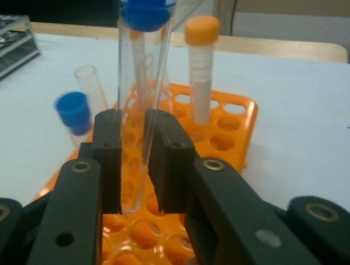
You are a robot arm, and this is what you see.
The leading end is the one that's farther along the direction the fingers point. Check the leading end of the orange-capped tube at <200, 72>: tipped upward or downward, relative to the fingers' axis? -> Down
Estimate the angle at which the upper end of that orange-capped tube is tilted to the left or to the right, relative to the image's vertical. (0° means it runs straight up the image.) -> 1 degree right
